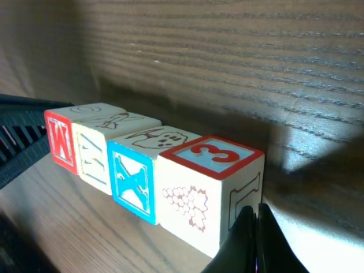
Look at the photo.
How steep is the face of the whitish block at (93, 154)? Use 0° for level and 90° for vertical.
1°.
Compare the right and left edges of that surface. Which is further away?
Left.
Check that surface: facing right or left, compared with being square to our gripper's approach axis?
Left.
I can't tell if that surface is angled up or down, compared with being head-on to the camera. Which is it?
Down.
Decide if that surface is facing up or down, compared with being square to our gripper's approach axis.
Up.
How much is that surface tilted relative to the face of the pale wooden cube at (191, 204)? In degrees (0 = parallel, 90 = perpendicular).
1°.
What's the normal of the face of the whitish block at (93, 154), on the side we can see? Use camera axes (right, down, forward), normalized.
x=-0.72, y=0.22, z=-0.65
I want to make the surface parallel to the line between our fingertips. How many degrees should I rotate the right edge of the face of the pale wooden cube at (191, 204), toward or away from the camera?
Turn it away from the camera by 31°.
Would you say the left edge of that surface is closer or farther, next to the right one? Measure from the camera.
Farther.
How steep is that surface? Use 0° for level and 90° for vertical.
1°.
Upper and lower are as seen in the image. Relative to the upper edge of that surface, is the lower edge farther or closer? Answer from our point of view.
Farther.
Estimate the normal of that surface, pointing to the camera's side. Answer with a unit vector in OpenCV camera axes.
x=-0.72, y=0.23, z=-0.66
